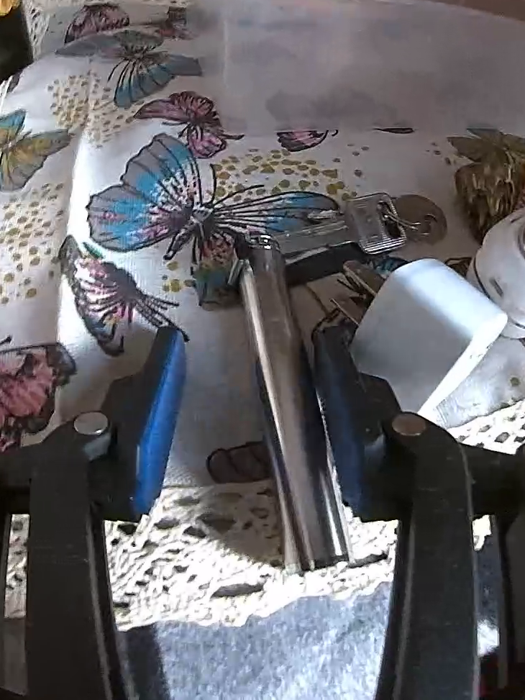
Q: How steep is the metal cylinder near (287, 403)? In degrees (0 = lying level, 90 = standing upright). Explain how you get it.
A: Ends: upper (252, 236); lower (322, 568)
Axis, lower to upper (right, down, forward): x=-0.16, y=-0.87, z=0.46
Up: x=0.10, y=-0.49, z=-0.87
Result: 1°.
